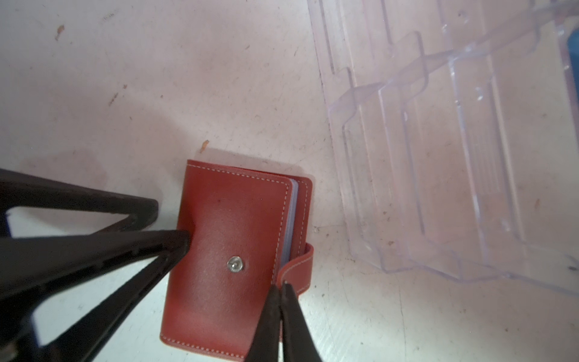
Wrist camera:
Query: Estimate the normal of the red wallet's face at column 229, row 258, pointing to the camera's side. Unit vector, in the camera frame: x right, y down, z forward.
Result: x=0.00, y=-0.03, z=-1.00
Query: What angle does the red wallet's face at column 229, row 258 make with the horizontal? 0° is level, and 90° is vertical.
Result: 5 degrees
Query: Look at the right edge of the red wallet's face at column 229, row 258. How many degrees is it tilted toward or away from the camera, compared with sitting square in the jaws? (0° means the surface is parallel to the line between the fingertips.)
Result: 3 degrees toward
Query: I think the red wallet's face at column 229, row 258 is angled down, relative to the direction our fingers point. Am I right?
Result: no
